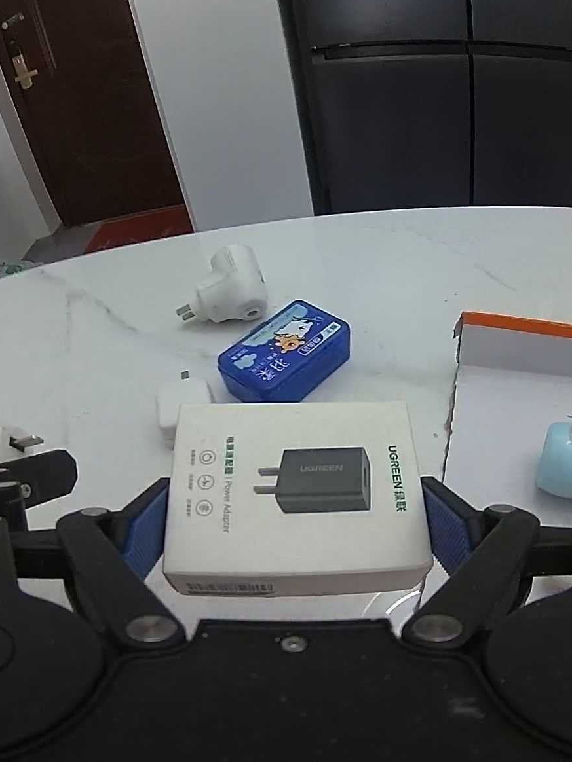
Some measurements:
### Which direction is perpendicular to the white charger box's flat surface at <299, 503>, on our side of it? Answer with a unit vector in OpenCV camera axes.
x=0.01, y=-0.64, z=-0.77

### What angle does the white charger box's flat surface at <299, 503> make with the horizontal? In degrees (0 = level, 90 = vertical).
11°

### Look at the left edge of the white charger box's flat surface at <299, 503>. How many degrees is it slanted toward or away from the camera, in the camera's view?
2° toward

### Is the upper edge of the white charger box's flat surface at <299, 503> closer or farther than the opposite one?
Farther

